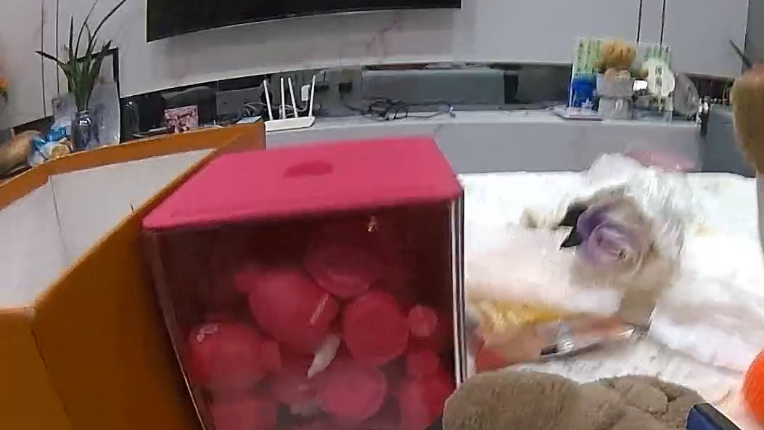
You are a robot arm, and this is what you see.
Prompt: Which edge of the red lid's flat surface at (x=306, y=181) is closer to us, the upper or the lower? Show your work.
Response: Normal (right, down, forward): (-0.06, -0.95, -0.32)
Result: Lower

